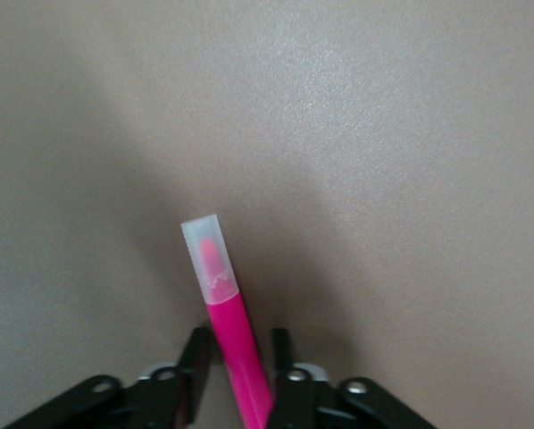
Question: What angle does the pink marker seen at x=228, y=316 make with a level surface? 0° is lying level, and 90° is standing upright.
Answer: 9°

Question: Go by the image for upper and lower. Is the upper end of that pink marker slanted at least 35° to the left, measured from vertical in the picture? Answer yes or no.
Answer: No

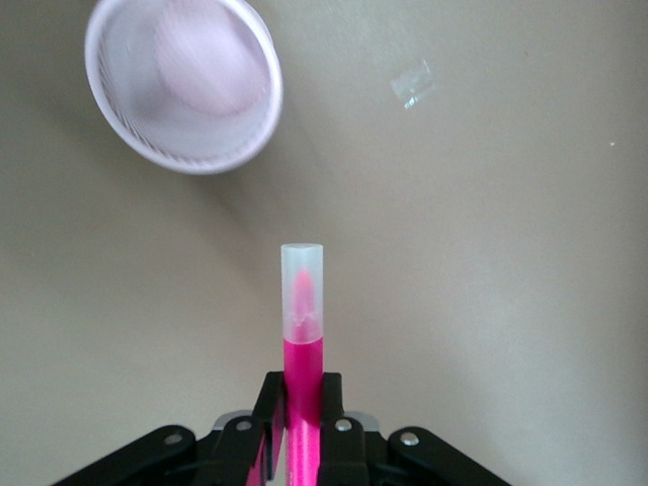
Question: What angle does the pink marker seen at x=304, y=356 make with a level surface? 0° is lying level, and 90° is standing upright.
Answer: 32°

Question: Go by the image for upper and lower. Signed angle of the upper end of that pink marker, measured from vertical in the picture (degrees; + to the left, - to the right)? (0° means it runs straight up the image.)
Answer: 1

